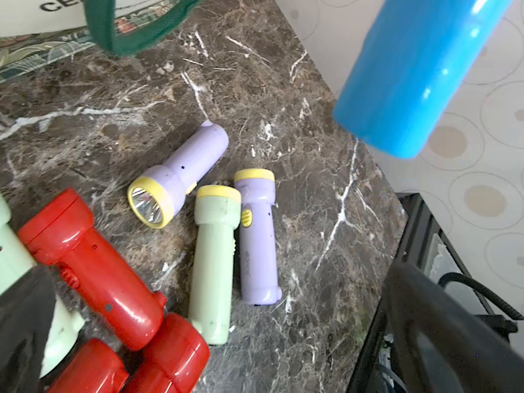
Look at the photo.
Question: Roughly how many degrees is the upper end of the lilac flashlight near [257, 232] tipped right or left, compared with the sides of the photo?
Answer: Left by 1 degree.

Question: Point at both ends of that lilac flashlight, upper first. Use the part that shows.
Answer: [256, 168] and [258, 305]

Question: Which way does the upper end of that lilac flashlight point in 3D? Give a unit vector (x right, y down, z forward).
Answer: [0.00, -0.99, 0.16]

